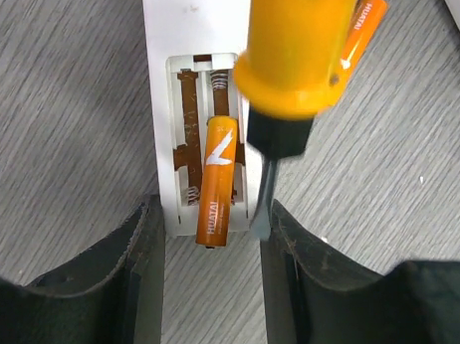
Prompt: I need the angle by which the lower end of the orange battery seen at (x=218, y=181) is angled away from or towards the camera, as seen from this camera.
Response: Away by 7 degrees.

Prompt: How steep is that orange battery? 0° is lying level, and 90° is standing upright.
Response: 5 degrees.

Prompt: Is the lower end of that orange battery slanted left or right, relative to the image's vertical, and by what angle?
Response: Left by 7 degrees.

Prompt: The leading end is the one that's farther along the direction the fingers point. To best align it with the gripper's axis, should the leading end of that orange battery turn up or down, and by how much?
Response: Turn it down by 43 degrees.

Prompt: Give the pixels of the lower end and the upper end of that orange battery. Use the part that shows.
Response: (x=210, y=246) and (x=225, y=116)

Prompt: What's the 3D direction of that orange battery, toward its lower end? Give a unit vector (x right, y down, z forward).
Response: [-0.12, 0.99, 0.09]

